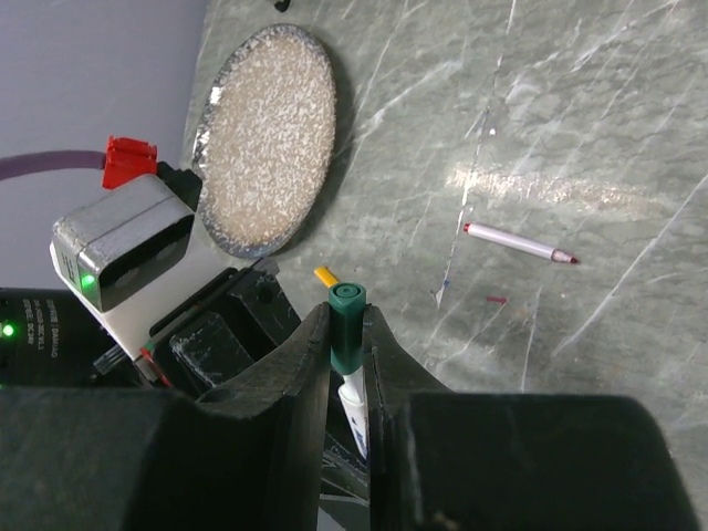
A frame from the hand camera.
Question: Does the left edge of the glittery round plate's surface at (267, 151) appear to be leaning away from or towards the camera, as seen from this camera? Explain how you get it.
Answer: Normal (right, down, forward): [-0.66, -0.04, -0.75]
Result: away

